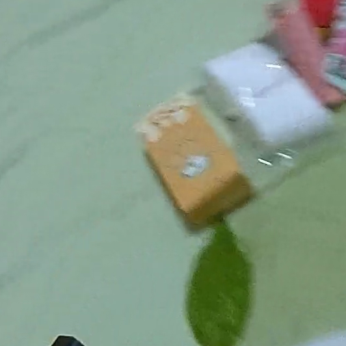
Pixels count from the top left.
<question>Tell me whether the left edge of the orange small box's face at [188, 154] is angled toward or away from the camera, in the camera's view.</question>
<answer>Away from the camera</answer>
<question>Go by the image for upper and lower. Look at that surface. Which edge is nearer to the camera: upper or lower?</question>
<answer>The lower edge</answer>
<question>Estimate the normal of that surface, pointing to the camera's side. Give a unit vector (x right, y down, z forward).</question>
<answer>[-0.37, -0.28, -0.88]</answer>
